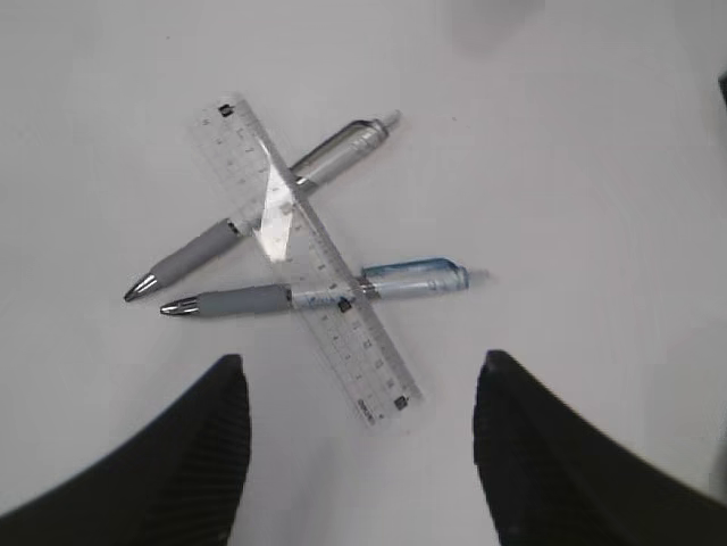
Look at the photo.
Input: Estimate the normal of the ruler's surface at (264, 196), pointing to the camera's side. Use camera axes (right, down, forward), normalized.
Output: (0.15, -0.04, -0.99)
